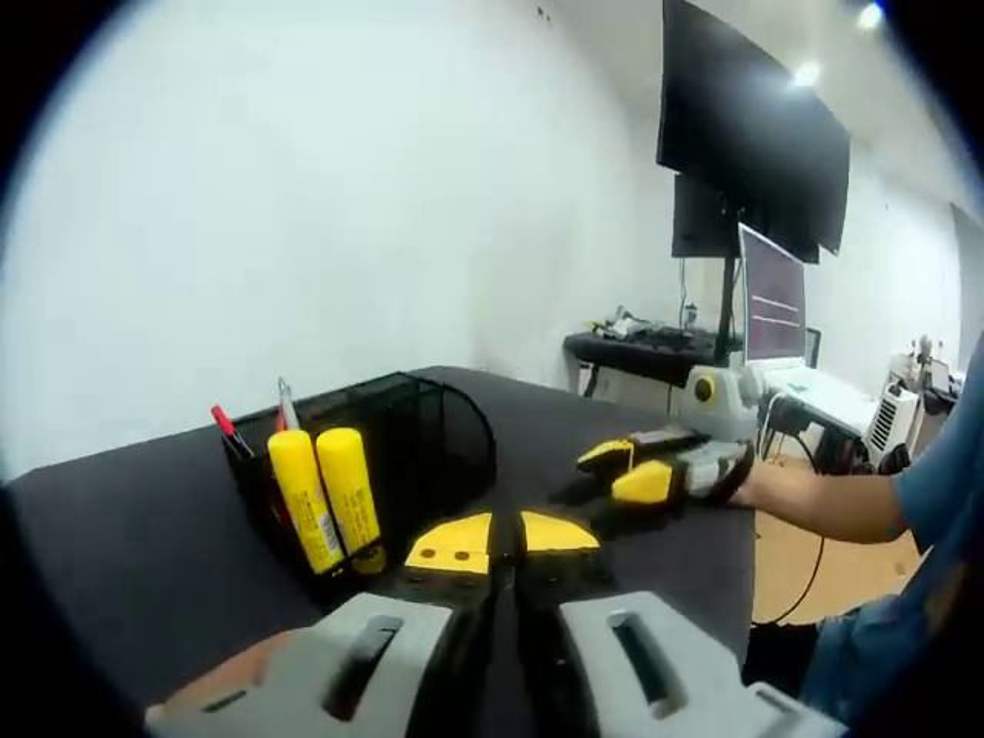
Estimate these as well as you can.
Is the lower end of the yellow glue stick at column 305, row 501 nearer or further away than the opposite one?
further away
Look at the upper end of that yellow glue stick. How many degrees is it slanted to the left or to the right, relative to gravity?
right by 1 degree
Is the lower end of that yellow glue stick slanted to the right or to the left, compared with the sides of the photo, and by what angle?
right by 17 degrees
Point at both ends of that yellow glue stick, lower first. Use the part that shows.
column 329, row 570 and column 288, row 430
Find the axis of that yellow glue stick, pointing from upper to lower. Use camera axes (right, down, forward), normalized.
x=0.00, y=0.98, z=0.19
